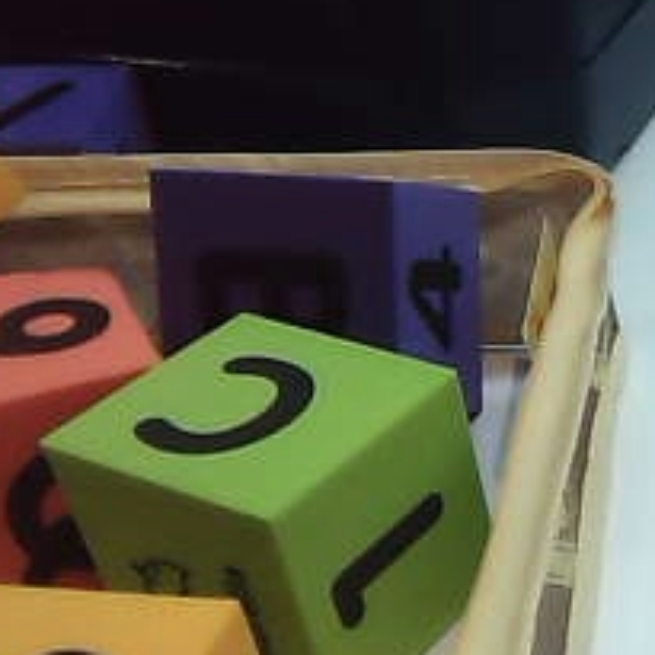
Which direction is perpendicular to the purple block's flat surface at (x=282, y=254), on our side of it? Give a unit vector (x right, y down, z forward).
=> [-0.35, 0.14, -0.93]
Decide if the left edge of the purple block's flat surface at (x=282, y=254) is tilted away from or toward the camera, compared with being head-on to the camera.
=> away from the camera
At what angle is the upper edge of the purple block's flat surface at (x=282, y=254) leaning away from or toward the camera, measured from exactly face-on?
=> toward the camera by 6 deg
